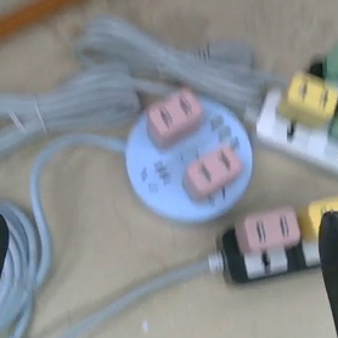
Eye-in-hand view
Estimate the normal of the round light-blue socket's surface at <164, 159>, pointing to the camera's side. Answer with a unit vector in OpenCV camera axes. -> x=0.06, y=-0.26, z=-0.96
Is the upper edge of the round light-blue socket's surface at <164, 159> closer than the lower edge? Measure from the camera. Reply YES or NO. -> NO
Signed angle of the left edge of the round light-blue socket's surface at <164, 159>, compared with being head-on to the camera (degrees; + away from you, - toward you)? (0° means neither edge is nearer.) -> -3
